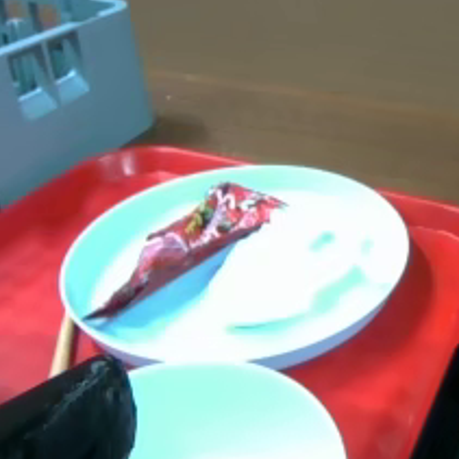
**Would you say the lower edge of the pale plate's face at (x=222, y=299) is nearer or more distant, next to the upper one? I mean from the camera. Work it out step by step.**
Normal (right, down, forward): [-0.12, -0.80, -0.59]
Result: Nearer

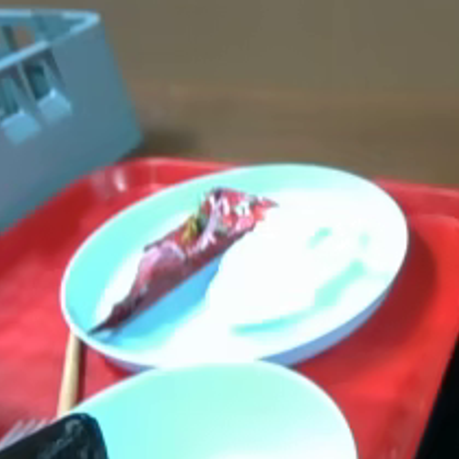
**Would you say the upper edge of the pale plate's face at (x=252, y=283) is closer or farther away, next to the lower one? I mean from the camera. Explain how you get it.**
Normal (right, down, forward): [-0.22, -0.80, -0.56]
Result: Farther away

